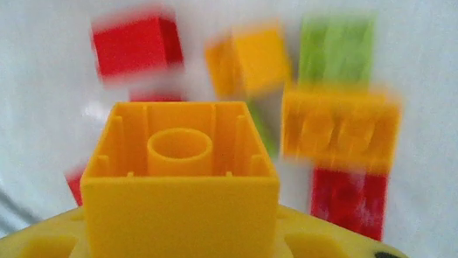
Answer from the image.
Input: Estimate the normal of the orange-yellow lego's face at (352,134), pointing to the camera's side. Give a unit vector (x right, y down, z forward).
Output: [-0.24, 0.50, -0.83]
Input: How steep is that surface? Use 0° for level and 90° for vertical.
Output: 20 degrees.
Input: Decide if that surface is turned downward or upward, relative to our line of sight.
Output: Down.
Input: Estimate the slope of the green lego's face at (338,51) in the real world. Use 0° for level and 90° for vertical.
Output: 2 degrees.
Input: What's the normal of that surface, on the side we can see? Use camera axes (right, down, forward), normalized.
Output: [-0.15, 0.23, -0.96]
